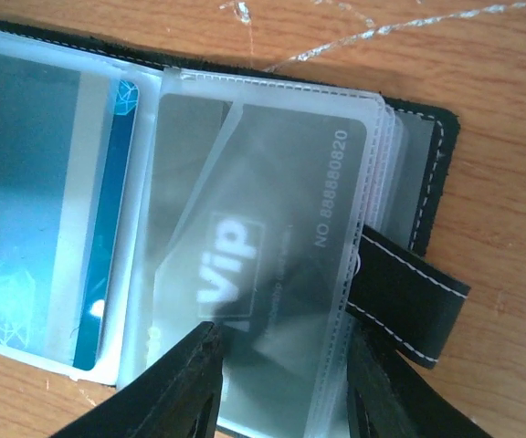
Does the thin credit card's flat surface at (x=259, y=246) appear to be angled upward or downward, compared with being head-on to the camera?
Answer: down
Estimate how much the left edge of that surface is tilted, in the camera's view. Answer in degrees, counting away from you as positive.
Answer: 19
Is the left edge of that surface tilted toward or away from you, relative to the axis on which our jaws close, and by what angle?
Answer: away by 14 deg
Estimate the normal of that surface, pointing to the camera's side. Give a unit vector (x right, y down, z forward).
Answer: x=-0.31, y=0.15, z=-0.94
